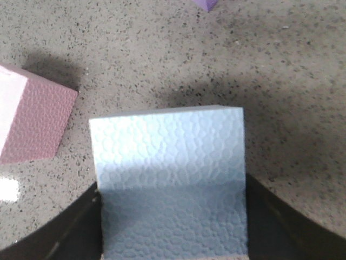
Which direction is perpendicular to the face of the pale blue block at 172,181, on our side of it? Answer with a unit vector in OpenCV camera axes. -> x=0.01, y=0.09, z=-1.00
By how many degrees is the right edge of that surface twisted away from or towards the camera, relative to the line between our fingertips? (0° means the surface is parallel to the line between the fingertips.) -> 1° away from the camera
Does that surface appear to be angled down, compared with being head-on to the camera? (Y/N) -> Y
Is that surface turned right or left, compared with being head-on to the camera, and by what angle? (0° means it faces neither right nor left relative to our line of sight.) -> 1° right
